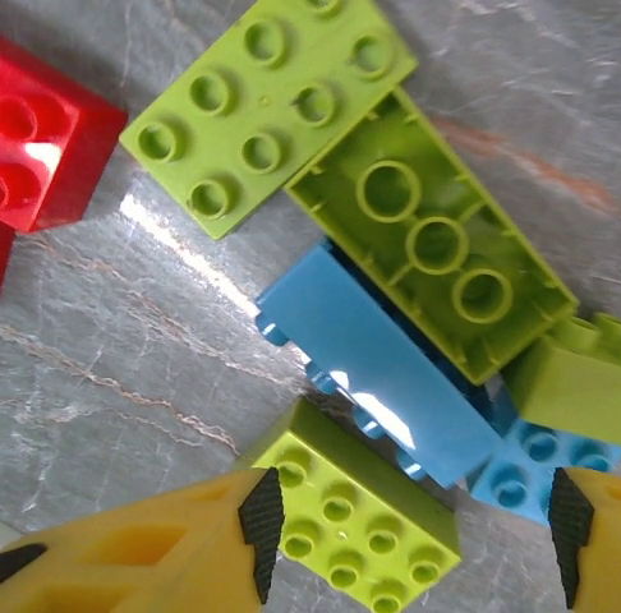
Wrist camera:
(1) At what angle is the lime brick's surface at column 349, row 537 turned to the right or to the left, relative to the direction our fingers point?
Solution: 3 degrees to the right
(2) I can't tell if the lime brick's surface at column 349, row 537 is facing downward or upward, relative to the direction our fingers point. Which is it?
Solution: upward
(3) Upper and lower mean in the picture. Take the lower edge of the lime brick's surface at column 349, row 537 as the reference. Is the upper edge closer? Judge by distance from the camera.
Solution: yes
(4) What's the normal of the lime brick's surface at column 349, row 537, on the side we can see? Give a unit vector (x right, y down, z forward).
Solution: [-0.14, 0.29, -0.95]
